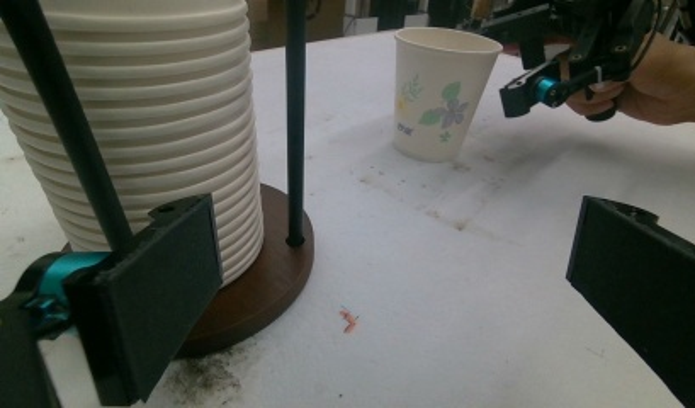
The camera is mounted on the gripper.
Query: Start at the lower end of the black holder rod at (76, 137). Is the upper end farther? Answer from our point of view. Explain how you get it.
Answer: Ends: upper (15, 0); lower (123, 247)
Axis, lower to upper (right, down, forward): [0.04, -0.81, -0.59]
Result: Nope
